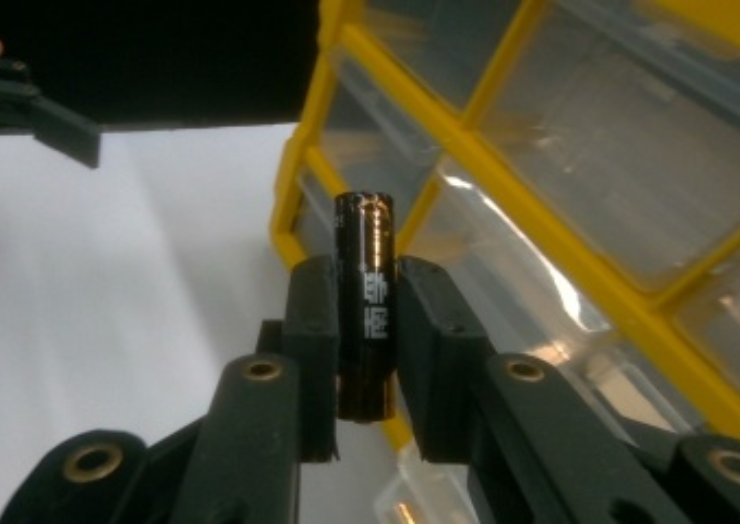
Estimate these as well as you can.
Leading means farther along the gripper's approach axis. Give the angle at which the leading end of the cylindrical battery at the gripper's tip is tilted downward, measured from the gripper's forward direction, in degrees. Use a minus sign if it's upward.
-57
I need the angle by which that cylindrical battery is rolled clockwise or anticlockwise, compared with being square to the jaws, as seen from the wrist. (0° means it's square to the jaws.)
clockwise by 2 degrees
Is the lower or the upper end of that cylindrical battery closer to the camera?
the lower end
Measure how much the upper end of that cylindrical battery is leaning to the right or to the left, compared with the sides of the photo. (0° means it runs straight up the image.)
0 degrees
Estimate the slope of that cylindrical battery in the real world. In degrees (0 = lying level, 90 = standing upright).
27 degrees
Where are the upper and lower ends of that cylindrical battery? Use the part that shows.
column 368, row 192 and column 367, row 420
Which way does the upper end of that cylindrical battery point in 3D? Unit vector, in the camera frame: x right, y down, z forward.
(0.00, -0.96, 0.27)
